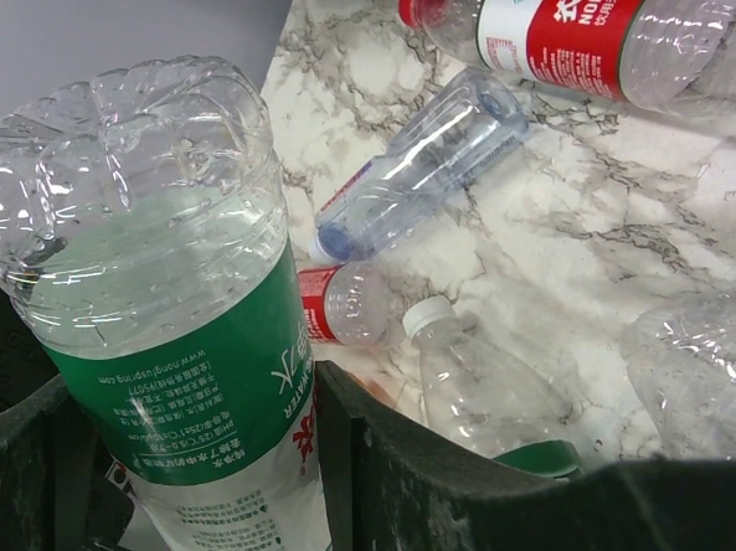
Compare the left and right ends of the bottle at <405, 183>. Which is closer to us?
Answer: right
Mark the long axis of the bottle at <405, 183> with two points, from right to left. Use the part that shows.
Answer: <509, 90> and <315, 262>
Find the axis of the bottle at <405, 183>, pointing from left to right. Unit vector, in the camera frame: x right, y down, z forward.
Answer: x=0.67, y=-0.54, z=-0.51
